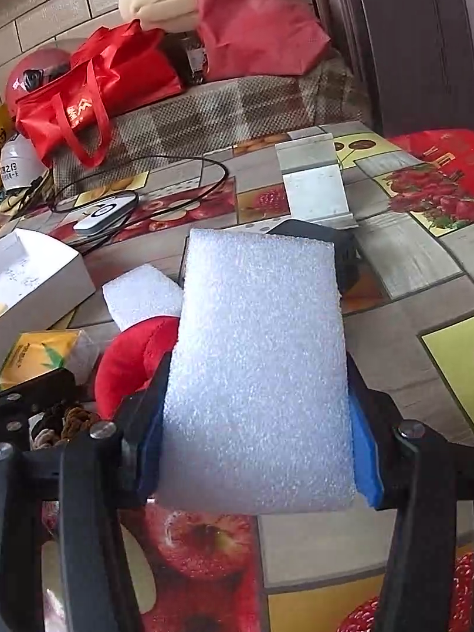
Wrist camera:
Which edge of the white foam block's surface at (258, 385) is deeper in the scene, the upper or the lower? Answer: the upper edge
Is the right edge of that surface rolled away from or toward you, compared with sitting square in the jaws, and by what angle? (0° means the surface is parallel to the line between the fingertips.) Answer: away from me by 3°
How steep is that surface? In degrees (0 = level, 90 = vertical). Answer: 26°
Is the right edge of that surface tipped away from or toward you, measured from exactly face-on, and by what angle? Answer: away from me by 3°
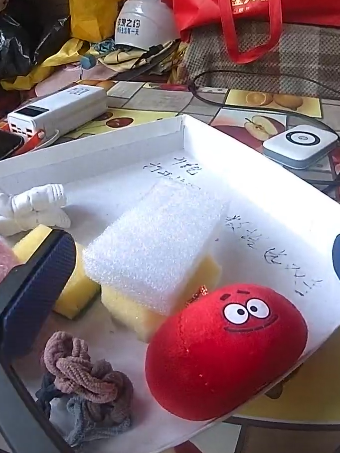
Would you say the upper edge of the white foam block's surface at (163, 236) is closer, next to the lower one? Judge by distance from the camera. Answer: nope
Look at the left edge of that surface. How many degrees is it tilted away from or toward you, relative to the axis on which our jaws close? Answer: toward me by 9°
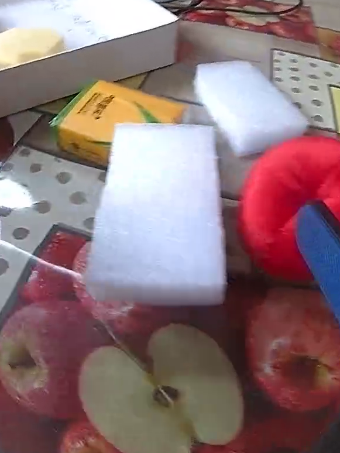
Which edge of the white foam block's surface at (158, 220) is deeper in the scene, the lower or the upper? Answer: the upper edge
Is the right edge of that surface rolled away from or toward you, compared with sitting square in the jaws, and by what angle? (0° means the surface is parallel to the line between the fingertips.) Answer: toward me by 4°
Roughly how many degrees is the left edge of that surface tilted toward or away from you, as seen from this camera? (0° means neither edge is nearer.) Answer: away from me by 3°
